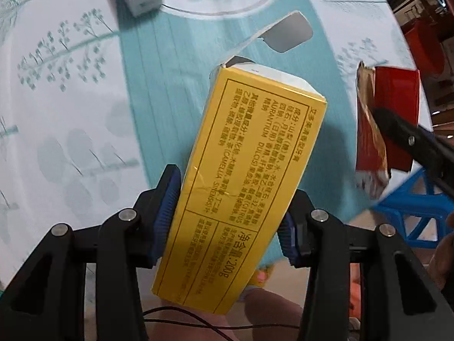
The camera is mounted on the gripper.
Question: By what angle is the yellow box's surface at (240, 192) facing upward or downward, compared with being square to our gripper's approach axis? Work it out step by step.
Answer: Normal (right, down, forward): [-0.07, 0.26, -0.96]
Fingers: [-0.04, -0.49, 0.87]
Result: 15 deg up

